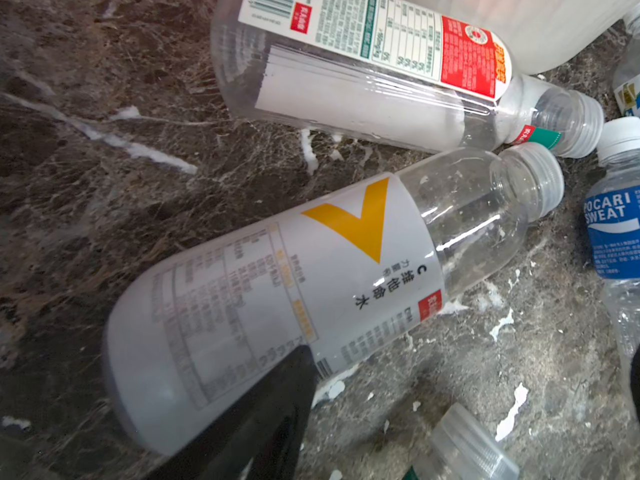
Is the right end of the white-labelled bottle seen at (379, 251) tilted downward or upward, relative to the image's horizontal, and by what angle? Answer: upward by 26 deg
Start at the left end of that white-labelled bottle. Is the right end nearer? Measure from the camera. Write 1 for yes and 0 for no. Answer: 0
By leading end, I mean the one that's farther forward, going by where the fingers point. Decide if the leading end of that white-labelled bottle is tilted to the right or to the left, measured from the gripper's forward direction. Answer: to the right
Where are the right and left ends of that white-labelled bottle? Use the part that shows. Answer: (558, 164) and (106, 384)
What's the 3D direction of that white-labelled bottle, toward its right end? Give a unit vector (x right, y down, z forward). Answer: [0.92, -0.36, 0.11]
